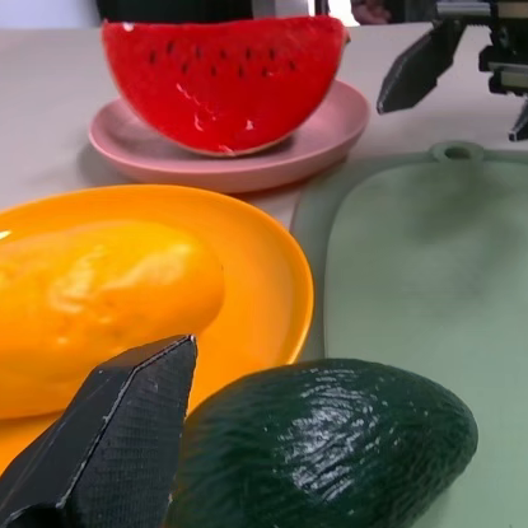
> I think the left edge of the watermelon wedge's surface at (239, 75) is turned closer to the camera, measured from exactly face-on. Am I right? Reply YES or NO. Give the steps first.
Normal (right, down, forward): x=-0.12, y=0.20, z=-0.97
Result: NO
